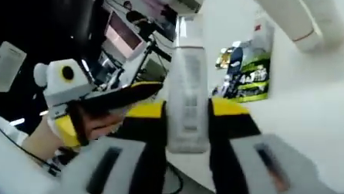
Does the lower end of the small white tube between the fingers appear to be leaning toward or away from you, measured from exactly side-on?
toward
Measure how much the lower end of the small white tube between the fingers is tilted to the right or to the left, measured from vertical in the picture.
1° left
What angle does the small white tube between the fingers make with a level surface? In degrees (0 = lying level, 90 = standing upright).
17°
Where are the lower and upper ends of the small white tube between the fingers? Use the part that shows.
(186,153) and (189,14)
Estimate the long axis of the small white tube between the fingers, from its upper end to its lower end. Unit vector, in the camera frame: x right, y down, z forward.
[-0.06, 0.97, -0.23]
